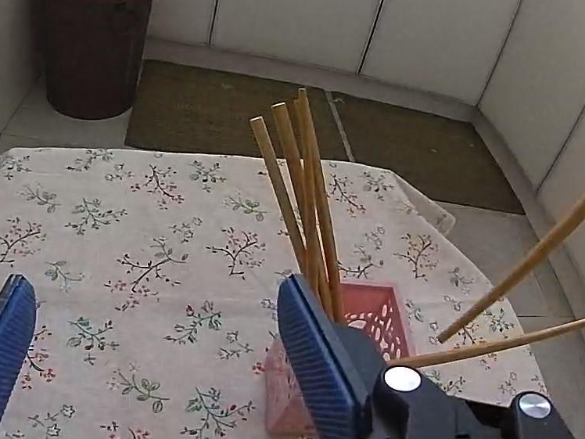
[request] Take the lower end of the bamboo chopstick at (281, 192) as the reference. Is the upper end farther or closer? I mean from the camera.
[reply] closer
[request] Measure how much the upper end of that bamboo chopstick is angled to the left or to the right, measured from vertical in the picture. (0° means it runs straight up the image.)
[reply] to the left by 18°
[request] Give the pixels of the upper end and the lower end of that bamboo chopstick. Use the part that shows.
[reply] (255, 117) and (305, 268)
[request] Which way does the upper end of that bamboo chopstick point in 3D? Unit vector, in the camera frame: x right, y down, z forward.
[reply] [-0.30, -0.92, -0.27]
